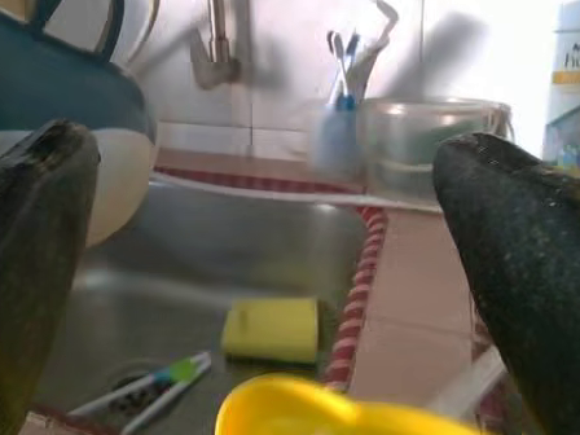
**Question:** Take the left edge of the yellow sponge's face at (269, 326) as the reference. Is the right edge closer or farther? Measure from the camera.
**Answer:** Closer

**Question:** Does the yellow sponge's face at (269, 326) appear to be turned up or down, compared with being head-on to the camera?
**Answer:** Up

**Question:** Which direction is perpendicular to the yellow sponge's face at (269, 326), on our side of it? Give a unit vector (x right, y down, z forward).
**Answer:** [-0.11, -0.76, -0.64]

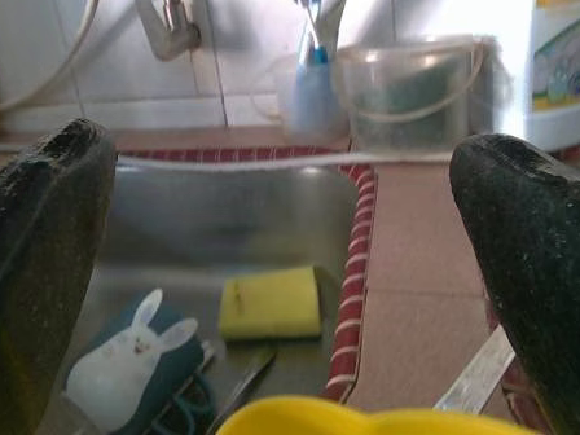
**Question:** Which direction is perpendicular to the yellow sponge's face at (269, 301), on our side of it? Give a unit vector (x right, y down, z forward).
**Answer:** [-0.20, -0.69, -0.69]

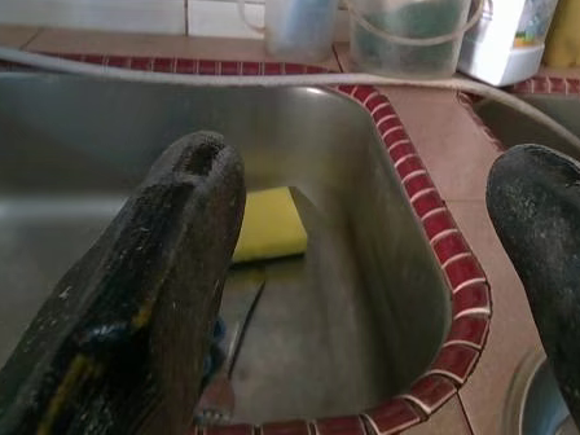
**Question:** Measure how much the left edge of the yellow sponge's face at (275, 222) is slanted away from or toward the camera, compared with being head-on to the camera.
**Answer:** 3 deg toward the camera

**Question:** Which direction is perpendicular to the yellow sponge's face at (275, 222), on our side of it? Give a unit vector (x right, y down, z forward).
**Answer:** [0.06, -0.58, -0.81]

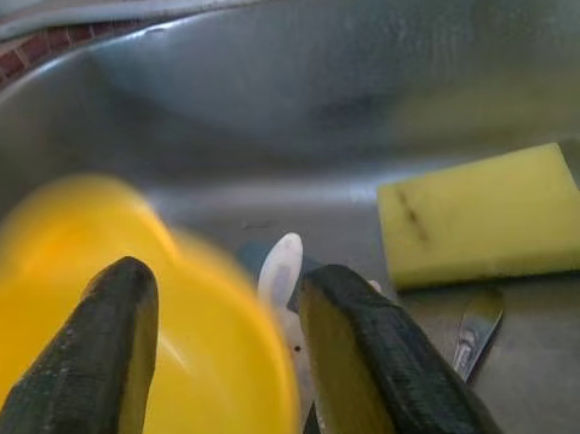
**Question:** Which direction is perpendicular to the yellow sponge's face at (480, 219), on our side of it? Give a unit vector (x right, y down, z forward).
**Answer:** [-0.32, -0.52, -0.79]

